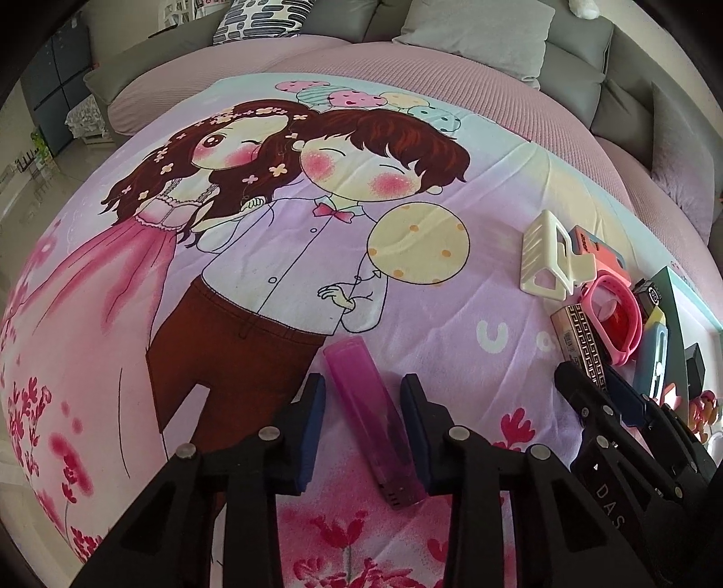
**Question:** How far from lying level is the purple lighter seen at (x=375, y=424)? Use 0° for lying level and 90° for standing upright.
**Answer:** 1°.

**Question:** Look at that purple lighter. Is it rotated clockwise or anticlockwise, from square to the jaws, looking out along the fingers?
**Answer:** Anticlockwise.

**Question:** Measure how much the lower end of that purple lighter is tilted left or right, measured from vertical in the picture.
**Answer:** Right by 21°.

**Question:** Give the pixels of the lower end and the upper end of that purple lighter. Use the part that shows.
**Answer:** (x=407, y=506) and (x=344, y=339)

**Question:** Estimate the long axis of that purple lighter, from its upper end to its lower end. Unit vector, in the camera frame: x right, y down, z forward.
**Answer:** [0.34, 0.85, -0.40]

